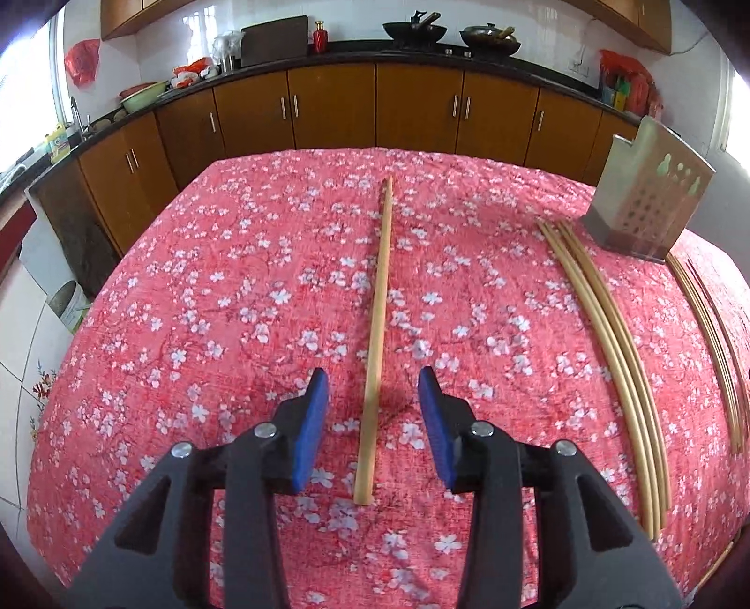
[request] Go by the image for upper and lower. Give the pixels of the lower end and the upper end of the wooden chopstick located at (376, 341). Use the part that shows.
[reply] (362, 505) and (390, 177)
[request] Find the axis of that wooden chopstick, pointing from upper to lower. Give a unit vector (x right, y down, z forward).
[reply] x=-0.08, y=0.77, z=-0.63
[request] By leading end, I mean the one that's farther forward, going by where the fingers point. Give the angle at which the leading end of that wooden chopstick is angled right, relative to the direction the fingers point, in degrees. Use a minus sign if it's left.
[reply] 6
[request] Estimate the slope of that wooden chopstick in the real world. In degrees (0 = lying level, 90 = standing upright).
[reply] 0 degrees.
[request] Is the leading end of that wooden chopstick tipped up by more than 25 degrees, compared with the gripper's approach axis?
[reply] Yes.
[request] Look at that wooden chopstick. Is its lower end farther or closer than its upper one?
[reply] Closer.
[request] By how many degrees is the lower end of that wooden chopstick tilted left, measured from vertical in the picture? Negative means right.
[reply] 5
